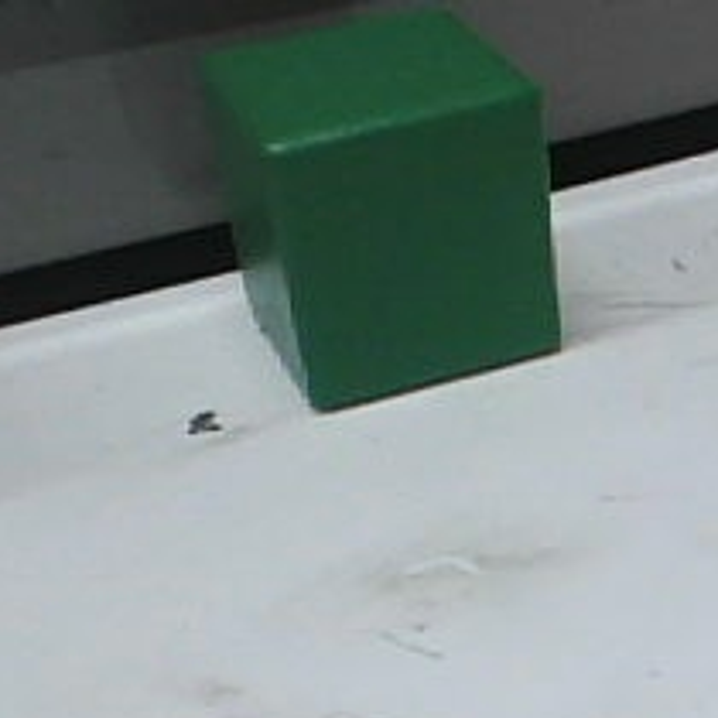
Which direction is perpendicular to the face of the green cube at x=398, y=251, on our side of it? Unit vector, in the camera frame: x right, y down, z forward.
(0.25, 0.41, -0.88)

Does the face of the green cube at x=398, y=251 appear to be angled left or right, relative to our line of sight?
Right

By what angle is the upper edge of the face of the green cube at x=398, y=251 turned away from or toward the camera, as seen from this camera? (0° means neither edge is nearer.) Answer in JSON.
{"direction": "toward", "degrees": 22}

